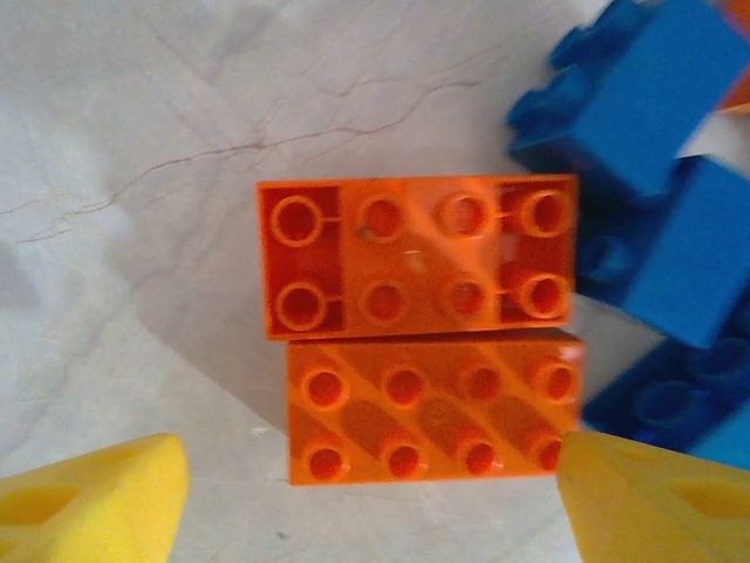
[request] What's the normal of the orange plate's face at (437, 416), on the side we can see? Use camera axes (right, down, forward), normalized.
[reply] x=0.06, y=0.16, z=-0.99
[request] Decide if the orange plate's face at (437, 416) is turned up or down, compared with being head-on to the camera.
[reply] down
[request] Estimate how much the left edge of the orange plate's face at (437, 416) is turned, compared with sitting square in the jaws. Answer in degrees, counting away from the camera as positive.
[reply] -3
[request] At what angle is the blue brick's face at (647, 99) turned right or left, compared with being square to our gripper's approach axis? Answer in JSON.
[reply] {"direction": "right", "degrees": 2}
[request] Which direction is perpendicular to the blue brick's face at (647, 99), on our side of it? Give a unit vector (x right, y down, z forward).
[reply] x=0.05, y=0.16, z=-0.99
